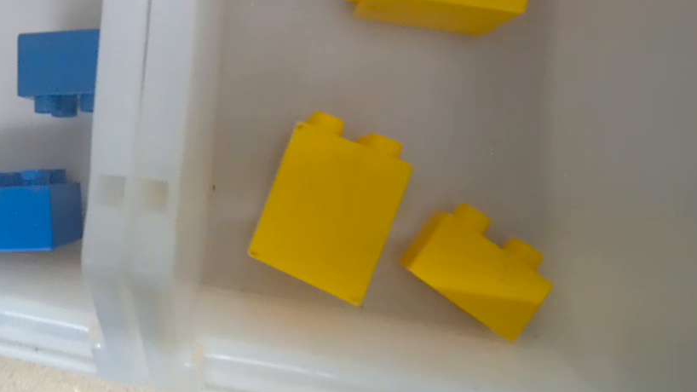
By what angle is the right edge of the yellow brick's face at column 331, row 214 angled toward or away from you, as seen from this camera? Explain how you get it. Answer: Normal (right, down, forward): (0.13, 0.05, -0.99)
Result: 6° away from me
